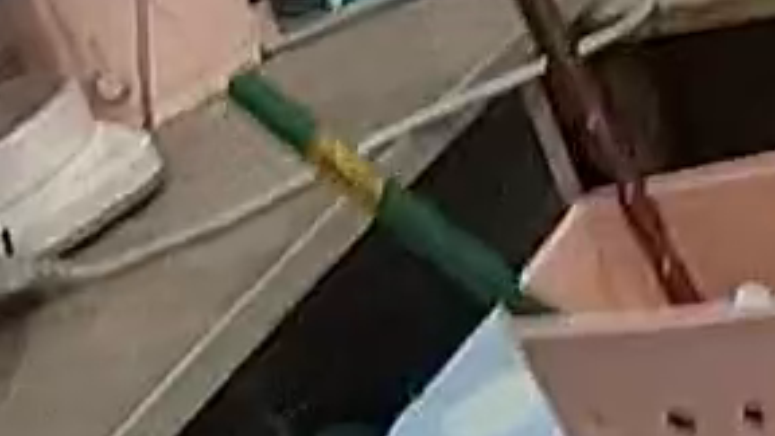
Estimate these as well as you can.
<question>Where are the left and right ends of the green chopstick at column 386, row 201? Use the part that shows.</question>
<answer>column 230, row 77 and column 545, row 324</answer>
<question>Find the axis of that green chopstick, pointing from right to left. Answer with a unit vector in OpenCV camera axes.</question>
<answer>x=-0.76, y=-0.58, z=-0.28</answer>
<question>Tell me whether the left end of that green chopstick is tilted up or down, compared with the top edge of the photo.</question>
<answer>up</answer>
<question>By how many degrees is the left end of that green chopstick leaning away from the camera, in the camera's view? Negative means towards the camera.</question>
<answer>-16</answer>
